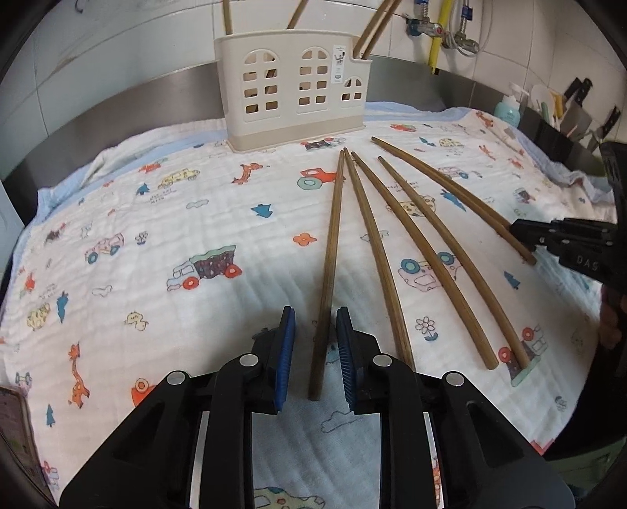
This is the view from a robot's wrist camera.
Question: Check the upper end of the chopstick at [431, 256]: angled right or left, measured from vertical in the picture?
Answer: left

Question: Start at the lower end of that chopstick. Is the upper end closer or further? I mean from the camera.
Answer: further

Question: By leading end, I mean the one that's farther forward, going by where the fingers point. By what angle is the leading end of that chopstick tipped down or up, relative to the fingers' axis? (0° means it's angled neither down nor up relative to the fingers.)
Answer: 35° up

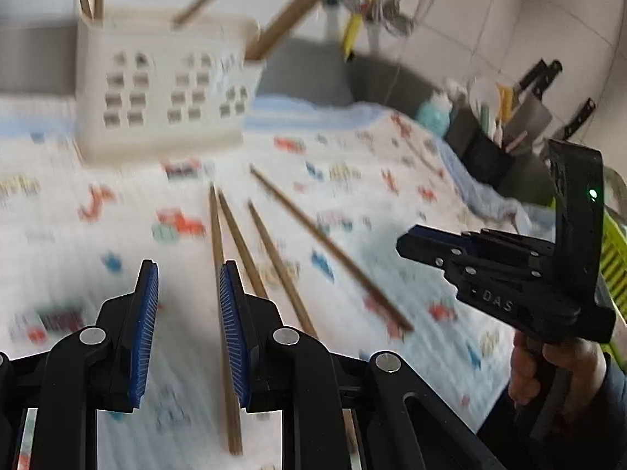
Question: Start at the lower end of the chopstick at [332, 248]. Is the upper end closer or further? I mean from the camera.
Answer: further

